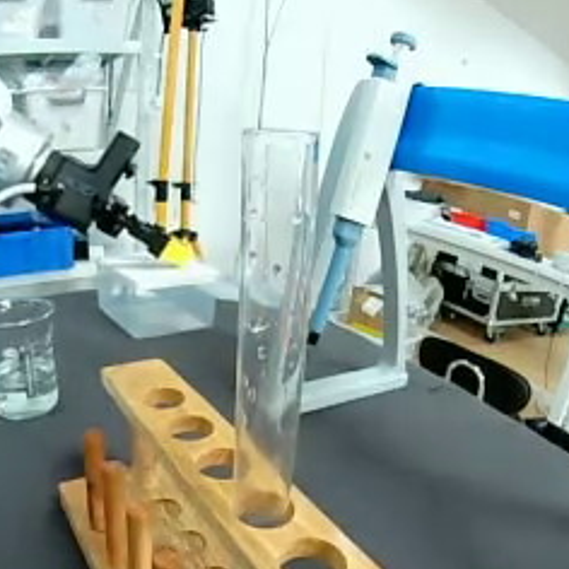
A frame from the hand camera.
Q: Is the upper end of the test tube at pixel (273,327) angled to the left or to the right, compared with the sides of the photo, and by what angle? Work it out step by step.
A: Ends: upper (282,130); lower (257,524)
Result: 4 deg to the right
